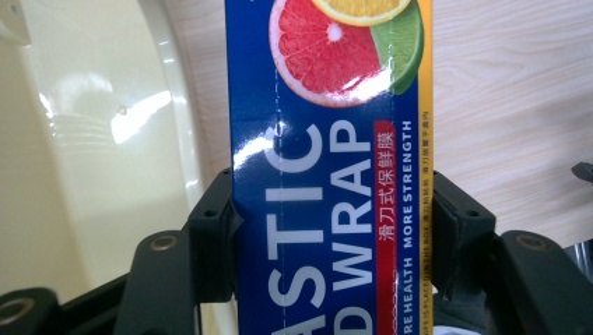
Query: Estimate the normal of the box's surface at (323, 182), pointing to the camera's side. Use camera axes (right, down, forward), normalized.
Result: x=-0.01, y=0.05, z=-1.00
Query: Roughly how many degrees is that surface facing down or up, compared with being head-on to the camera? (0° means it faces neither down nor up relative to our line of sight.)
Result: 6 degrees down
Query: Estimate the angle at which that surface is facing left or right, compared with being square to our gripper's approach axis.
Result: 0 degrees
